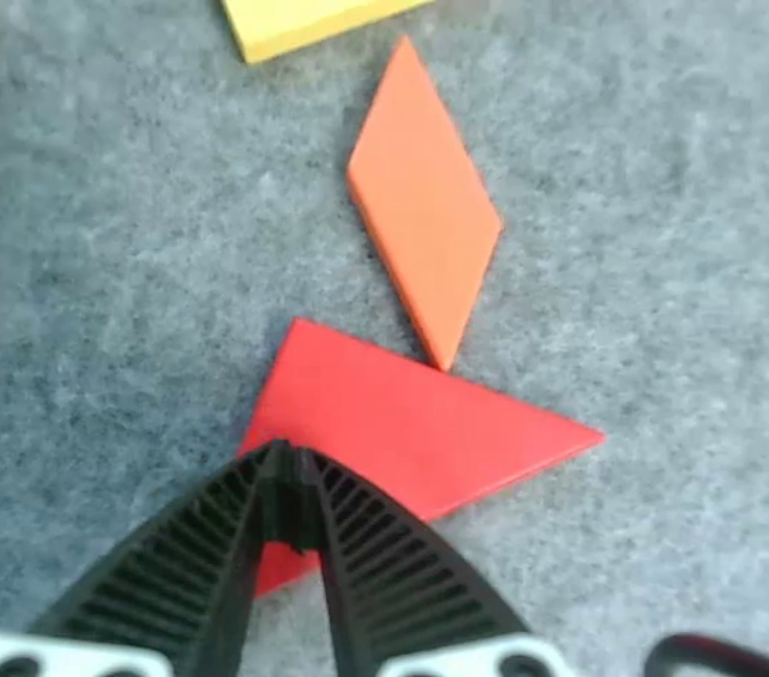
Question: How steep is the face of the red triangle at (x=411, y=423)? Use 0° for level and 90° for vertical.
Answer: 4°

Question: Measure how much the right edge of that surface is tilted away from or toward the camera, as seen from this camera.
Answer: away from the camera by 4°

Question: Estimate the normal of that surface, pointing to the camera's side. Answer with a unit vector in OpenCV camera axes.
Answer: x=0.03, y=-0.17, z=-0.98

